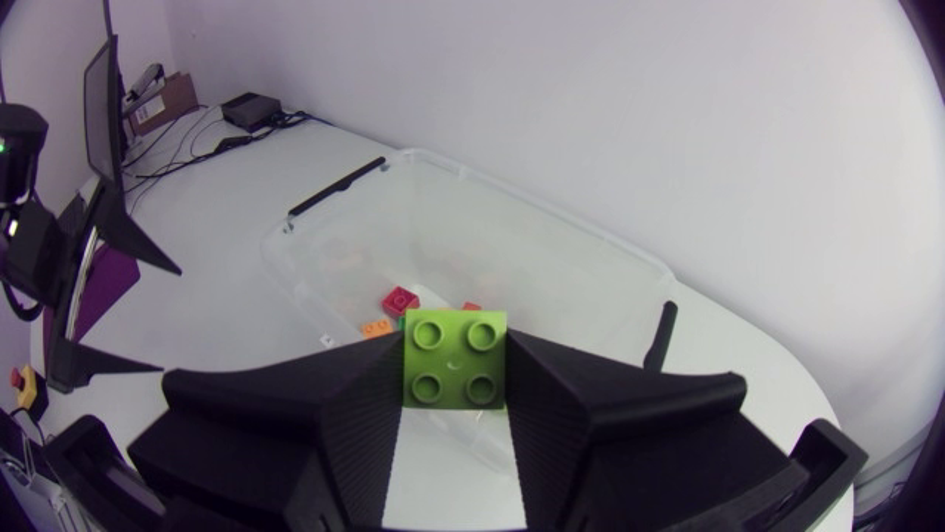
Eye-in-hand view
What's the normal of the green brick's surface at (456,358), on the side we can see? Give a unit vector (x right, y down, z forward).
x=0.09, y=-0.15, z=-0.98
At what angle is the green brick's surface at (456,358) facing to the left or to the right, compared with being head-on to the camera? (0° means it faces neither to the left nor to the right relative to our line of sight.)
3° right
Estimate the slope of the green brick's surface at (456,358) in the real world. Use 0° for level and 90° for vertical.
33°
